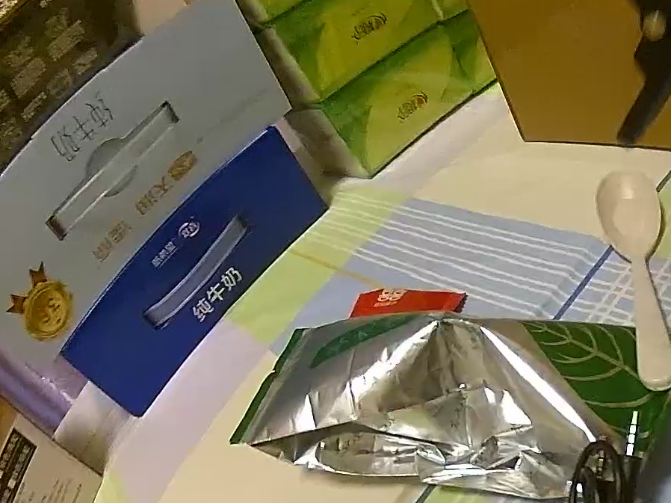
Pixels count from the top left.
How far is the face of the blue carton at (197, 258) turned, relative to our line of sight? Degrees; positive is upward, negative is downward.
-7

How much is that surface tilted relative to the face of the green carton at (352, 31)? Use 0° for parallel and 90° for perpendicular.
1°

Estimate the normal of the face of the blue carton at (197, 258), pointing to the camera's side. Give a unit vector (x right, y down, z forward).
(0.45, 0.14, -0.88)

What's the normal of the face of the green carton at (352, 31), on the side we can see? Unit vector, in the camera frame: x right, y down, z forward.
(0.44, 0.16, -0.88)

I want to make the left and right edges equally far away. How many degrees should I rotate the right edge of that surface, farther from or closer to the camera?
Turn it 27° closer to the camera

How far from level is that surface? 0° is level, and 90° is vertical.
88°

